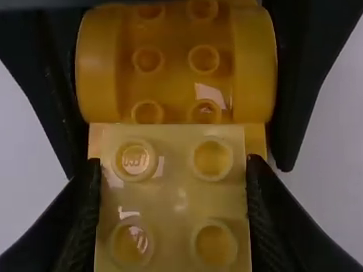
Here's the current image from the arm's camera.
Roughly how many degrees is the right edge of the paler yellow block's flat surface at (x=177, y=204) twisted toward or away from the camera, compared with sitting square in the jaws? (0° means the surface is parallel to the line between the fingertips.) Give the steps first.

Normal (right, down, forward): (-0.02, -0.08, -1.00)
Line between the fingertips: (1.00, -0.01, 0.01)
Result: Toward the camera by 2°

